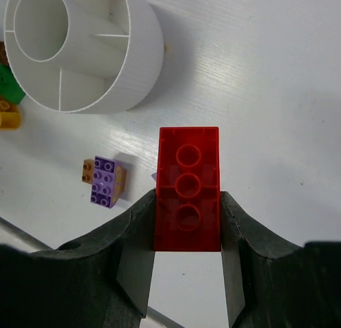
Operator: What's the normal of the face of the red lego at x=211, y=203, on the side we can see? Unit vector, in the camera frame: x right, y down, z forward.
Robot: (-0.15, -0.33, -0.93)
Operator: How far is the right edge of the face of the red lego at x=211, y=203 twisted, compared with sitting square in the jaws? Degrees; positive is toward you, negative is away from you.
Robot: 3
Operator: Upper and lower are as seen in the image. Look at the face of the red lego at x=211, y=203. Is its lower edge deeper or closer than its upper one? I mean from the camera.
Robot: closer
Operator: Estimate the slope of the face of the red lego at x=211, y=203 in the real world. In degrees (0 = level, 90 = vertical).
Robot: 31°
